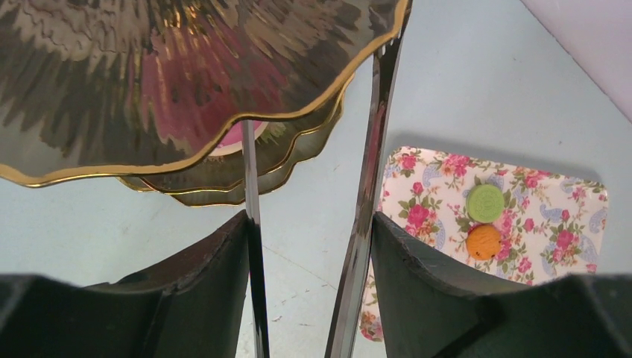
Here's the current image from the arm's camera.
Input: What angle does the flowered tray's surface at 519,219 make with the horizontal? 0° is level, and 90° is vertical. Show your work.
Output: Normal (right, down, forward): (0.17, 0.05, -0.98)
Up: (0.17, 0.05, -0.98)
Result: 1°
